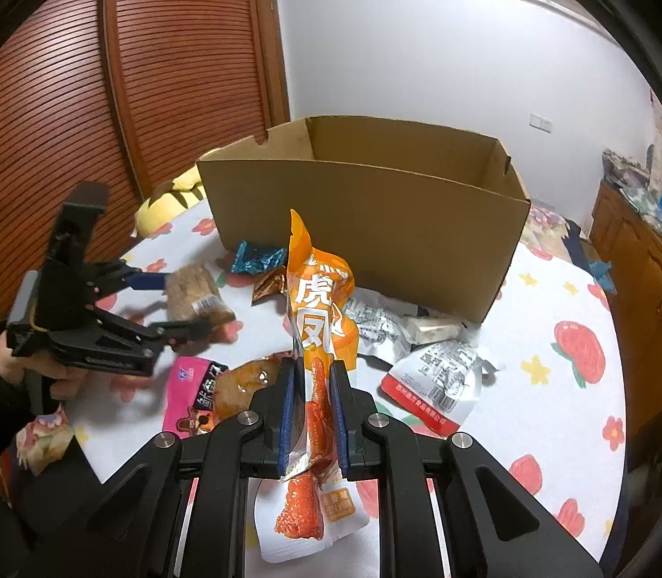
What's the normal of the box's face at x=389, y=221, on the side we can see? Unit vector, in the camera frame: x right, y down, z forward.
(-0.44, 0.67, -0.60)
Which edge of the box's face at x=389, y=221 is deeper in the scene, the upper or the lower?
the lower edge
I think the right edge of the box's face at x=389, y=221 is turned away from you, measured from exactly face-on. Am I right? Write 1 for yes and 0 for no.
0
